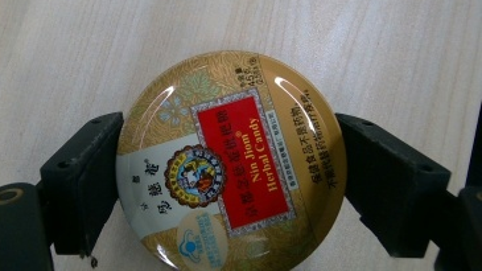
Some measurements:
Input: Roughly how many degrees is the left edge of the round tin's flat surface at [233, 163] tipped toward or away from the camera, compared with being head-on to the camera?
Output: Toward by 7°.
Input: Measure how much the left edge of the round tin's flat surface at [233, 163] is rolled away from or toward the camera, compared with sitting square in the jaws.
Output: Toward by 1°.
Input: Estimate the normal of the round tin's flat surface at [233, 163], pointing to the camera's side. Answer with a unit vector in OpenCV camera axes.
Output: x=0.15, y=0.00, z=-0.99
